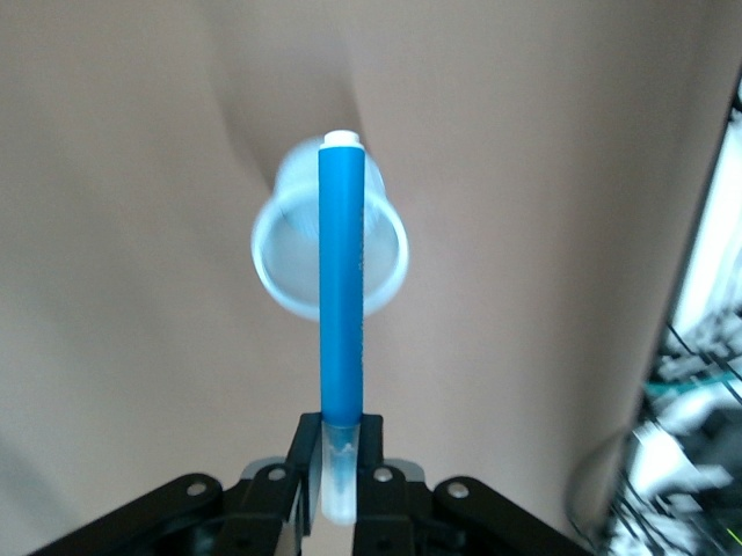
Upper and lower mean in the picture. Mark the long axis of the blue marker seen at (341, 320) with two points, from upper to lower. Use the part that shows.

(342, 131) and (341, 524)

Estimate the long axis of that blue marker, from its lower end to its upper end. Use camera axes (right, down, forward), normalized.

(0.01, -0.99, -0.16)

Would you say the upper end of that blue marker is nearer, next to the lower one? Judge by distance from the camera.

yes

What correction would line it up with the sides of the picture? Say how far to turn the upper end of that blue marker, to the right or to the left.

0°

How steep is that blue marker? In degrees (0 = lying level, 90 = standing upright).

23°

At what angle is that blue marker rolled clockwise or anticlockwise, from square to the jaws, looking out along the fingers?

clockwise by 2°

